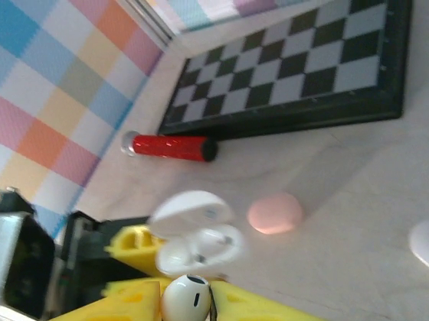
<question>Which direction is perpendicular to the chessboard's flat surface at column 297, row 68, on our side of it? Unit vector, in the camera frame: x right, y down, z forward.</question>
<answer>[-0.56, -0.49, -0.67]</answer>
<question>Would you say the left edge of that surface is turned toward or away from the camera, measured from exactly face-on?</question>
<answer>away</answer>
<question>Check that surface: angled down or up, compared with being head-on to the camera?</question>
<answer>up</answer>
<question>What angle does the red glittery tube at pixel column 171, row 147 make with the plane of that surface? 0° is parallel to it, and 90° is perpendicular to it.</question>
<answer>3 degrees</answer>
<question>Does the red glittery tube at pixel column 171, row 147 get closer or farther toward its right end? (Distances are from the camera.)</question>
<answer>closer</answer>
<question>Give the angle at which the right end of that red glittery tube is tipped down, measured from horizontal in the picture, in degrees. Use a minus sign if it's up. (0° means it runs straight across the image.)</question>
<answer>5</answer>
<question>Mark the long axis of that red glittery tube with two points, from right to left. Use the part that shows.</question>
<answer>column 217, row 151 and column 125, row 143</answer>
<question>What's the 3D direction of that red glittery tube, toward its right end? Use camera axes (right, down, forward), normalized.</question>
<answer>[0.77, 0.09, -0.64]</answer>
